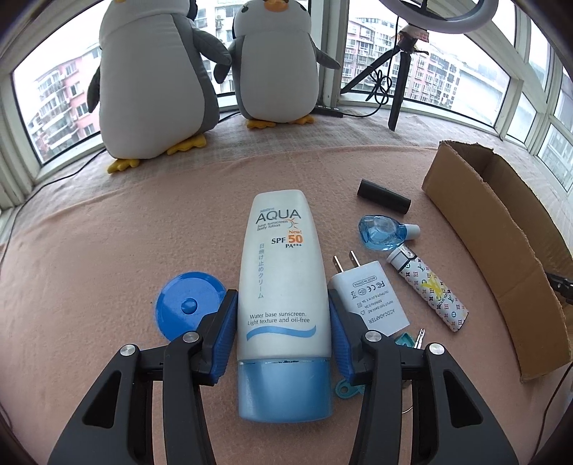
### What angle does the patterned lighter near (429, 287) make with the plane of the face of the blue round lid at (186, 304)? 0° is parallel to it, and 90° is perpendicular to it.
0°

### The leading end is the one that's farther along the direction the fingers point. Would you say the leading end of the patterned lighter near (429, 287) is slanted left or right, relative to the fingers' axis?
Left

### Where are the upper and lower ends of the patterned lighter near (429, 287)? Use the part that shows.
(393, 251) and (463, 324)

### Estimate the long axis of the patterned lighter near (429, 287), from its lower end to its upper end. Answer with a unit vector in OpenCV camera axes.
(-0.59, -0.63, 0.50)

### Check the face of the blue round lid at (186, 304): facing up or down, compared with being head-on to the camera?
Up

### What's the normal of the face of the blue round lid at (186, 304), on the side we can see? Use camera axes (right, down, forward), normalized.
(0.03, -0.64, -0.77)

